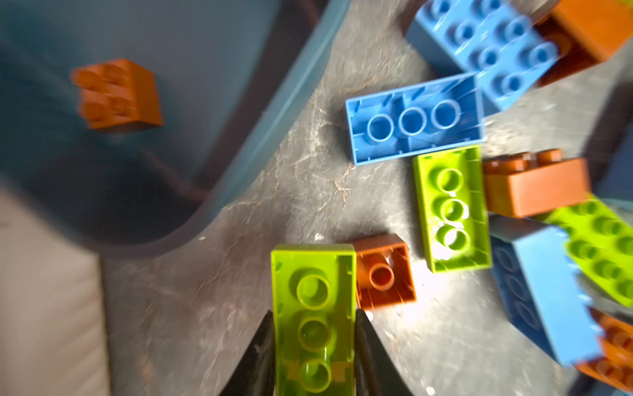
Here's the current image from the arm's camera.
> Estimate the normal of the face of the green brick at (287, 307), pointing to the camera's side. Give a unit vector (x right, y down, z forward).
[-0.04, 0.05, -1.00]
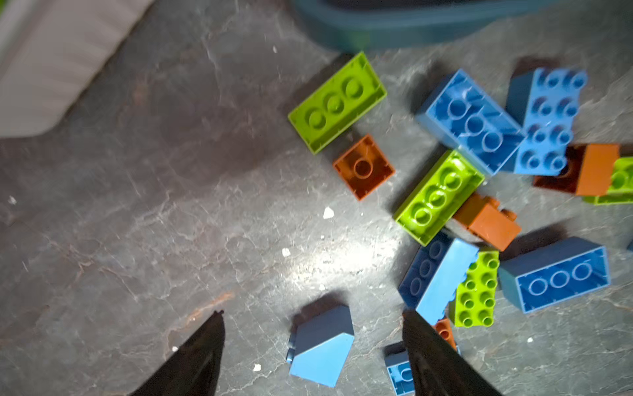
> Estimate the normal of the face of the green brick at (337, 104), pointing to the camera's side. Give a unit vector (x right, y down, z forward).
[0.06, 0.22, -0.97]
